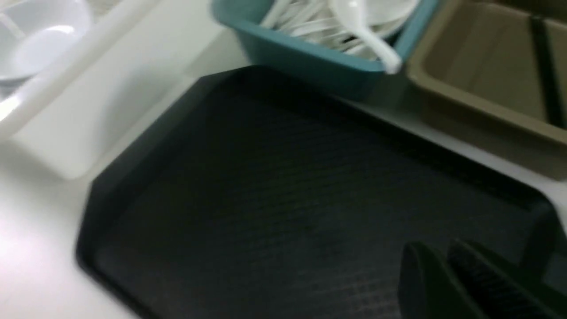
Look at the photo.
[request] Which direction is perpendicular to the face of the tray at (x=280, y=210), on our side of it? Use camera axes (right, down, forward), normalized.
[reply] [-0.06, -0.55, -0.83]
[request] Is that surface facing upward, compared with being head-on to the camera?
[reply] Yes.
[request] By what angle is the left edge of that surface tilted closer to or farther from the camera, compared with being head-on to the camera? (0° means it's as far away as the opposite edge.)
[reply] 4° farther.
